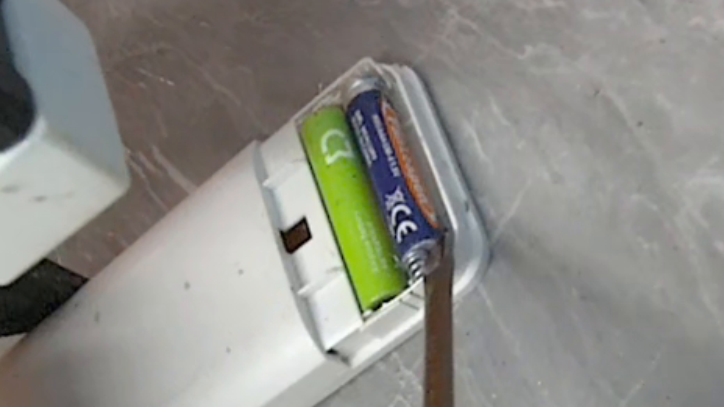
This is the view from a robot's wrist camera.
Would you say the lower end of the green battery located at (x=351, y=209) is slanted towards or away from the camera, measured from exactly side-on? Towards
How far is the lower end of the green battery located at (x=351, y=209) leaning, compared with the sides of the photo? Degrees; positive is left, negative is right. -20
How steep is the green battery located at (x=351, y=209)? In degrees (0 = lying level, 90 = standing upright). 10 degrees
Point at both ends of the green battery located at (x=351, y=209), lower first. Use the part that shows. (x=385, y=304) and (x=317, y=112)
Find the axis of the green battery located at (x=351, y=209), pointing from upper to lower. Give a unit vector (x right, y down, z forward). x=0.32, y=0.85, z=-0.43
